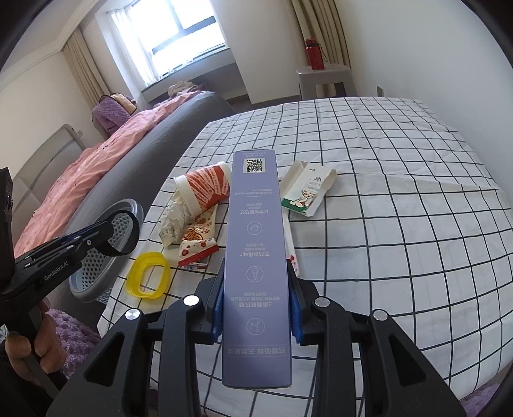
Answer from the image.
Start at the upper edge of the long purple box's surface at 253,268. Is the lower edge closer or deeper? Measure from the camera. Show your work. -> Normal (right, down, forward): x=-0.04, y=-0.56, z=-0.83
Result: Closer.
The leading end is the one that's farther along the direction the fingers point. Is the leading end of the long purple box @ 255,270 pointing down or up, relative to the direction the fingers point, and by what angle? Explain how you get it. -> Ends: upper 254,150; lower 257,388
Axis, lower to upper (right, down, forward): x=-0.02, y=-0.83, z=0.56
Fingers: x=0.00, y=-0.22, z=0.97
Result: Up by 43 deg.
